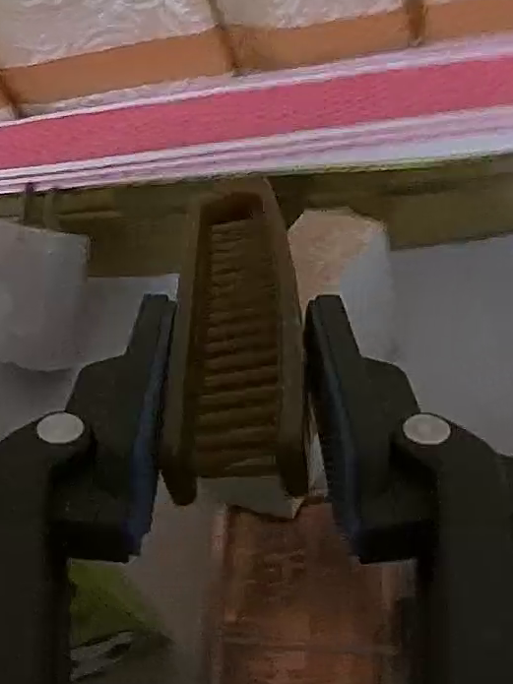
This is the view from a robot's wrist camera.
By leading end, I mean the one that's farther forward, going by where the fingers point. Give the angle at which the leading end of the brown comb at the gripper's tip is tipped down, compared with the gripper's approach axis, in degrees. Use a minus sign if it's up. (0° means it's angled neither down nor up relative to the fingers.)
-21
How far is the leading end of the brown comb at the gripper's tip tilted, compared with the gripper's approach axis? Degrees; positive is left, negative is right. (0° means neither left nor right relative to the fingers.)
1
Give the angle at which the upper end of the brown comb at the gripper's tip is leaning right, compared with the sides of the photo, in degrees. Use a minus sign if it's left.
-1
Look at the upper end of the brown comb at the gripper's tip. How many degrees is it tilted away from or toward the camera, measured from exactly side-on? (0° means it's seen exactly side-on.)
Away by 40 degrees.
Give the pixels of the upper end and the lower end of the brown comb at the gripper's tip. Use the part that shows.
<233, 180> and <237, 505>
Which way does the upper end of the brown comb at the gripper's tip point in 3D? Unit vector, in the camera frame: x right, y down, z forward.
x=-0.04, y=-0.80, z=0.60
